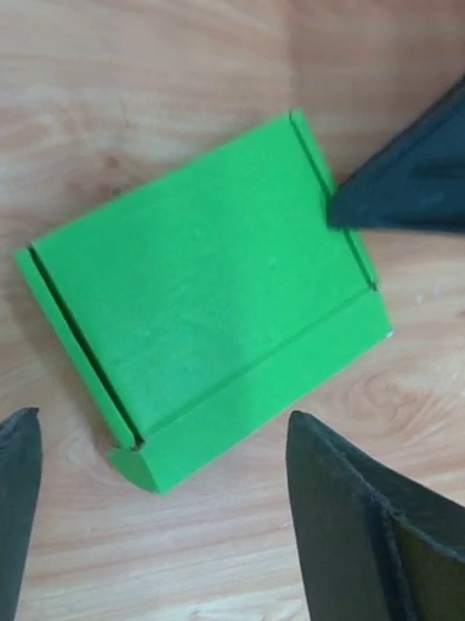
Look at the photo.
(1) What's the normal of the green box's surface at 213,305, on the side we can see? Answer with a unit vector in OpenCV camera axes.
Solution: [0.44, -0.10, -0.89]
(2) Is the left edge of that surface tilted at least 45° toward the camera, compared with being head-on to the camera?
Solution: no
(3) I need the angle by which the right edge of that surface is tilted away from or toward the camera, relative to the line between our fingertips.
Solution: away by 20°
